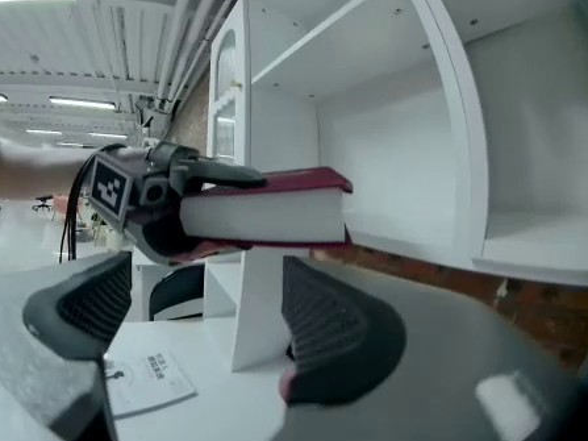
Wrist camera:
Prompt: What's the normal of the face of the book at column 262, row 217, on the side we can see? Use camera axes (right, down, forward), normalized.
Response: (-0.09, 0.27, -0.96)

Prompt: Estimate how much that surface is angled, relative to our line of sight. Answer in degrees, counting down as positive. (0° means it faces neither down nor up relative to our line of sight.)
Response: 15

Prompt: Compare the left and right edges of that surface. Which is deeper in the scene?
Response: left

